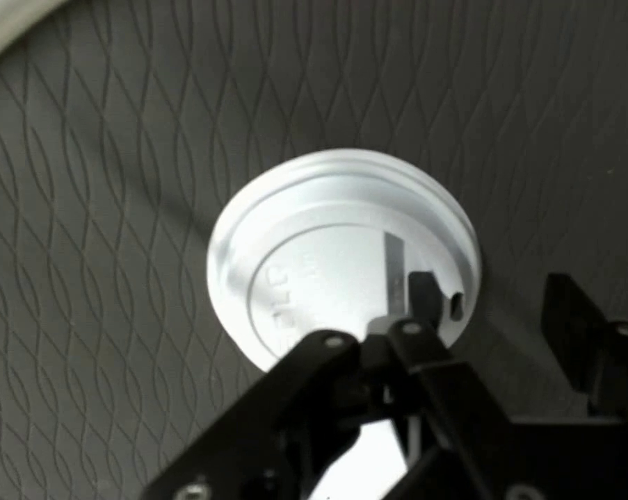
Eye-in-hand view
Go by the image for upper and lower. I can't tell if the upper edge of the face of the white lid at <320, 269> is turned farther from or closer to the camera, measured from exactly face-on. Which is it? closer to the camera
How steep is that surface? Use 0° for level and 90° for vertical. 2 deg
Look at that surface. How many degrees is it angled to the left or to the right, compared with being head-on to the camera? 6 deg to the left
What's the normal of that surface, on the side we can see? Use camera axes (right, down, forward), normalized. [-0.10, 0.47, -0.88]
